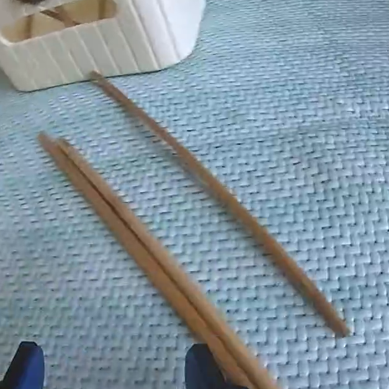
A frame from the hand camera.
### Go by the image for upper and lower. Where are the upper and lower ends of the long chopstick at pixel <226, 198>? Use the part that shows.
<92, 72> and <346, 335>

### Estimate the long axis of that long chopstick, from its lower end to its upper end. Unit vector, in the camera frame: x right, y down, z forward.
[-0.55, -0.60, 0.58]

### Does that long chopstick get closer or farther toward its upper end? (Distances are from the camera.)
Farther.

